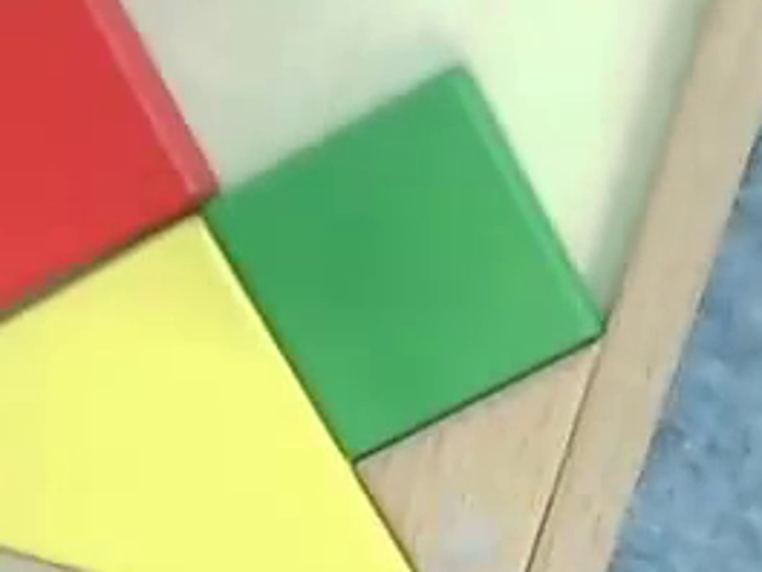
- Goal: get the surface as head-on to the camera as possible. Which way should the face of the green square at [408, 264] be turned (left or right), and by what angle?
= Turn it right by 8 deg
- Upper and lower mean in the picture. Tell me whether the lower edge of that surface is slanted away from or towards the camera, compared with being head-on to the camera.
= Away from the camera
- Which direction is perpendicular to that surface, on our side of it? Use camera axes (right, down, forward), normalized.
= x=-0.15, y=0.19, z=-0.97
